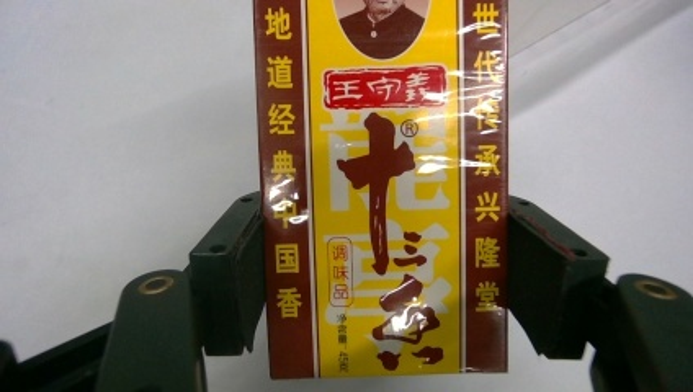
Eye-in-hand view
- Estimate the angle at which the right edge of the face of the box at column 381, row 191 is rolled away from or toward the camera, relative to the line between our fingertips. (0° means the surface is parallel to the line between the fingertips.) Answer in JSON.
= {"direction": "none", "degrees": 0}
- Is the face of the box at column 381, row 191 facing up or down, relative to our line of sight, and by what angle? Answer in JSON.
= {"direction": "down", "degrees": 3}
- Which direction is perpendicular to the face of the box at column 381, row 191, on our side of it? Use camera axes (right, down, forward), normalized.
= (0.00, 0.06, -1.00)
